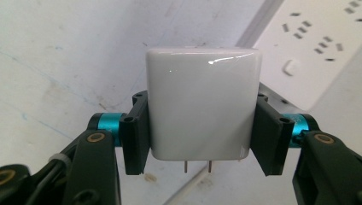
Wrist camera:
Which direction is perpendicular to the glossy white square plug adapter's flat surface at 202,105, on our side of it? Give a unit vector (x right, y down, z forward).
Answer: [0.01, 0.28, -0.96]
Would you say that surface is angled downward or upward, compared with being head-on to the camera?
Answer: down
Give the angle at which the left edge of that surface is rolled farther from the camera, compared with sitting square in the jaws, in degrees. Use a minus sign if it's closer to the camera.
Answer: 0
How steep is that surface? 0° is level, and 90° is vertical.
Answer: 6°
